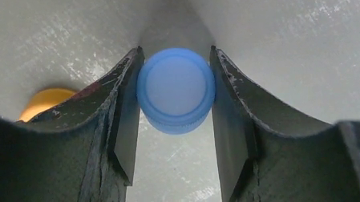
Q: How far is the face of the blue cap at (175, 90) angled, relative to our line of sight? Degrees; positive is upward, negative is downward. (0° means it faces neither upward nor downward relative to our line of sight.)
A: -1
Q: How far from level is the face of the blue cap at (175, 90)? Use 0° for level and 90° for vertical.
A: 33 degrees
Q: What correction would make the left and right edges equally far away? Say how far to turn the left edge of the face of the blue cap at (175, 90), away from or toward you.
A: Turn it toward me by 1 degree
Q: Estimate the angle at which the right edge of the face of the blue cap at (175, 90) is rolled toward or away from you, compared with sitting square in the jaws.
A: 0 degrees
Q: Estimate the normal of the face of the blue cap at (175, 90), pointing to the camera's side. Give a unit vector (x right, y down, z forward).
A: (0.00, 0.05, -1.00)
